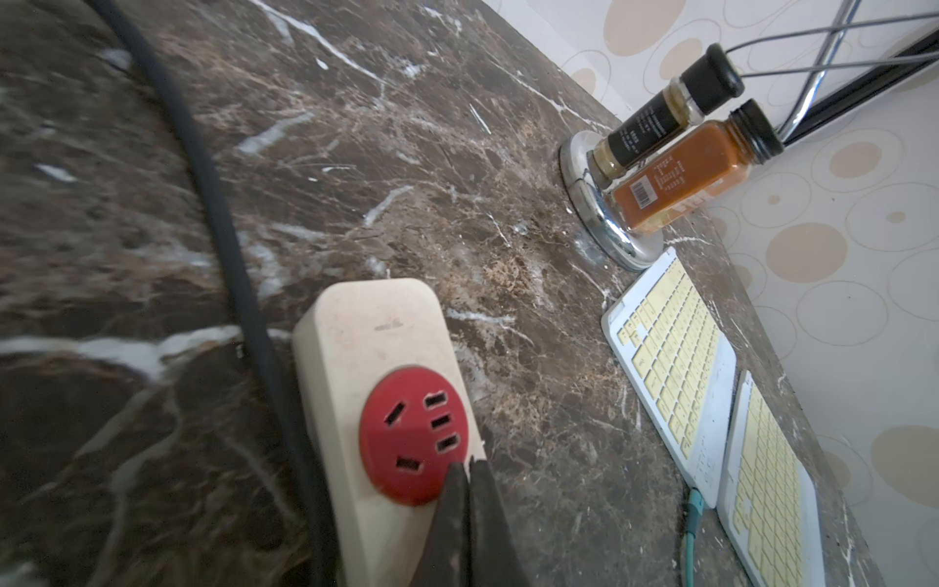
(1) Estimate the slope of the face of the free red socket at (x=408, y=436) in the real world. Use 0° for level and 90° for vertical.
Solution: 1 degree
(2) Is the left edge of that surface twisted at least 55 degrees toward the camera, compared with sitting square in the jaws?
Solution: no
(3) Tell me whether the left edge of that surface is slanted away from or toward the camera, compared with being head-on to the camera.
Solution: toward
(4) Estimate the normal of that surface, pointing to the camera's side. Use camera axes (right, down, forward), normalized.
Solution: [0.58, -0.42, -0.70]
